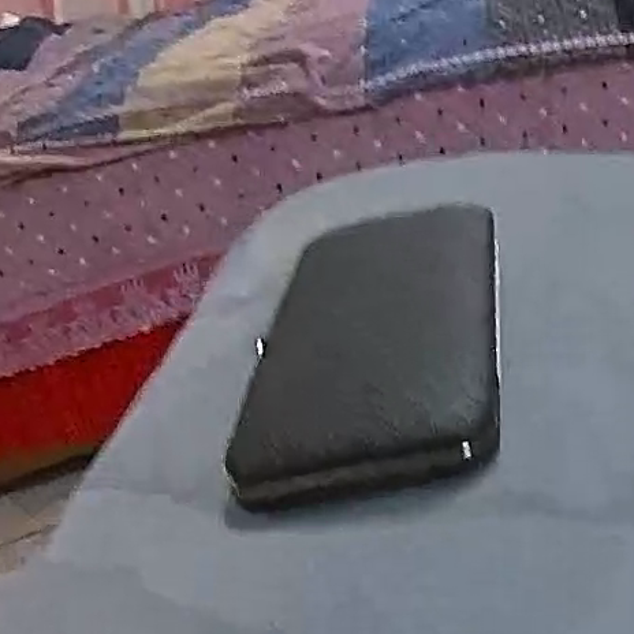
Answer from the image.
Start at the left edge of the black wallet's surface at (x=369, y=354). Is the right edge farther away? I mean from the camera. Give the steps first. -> Normal (right, down, forward): [-0.26, -0.85, -0.46]
Result: no
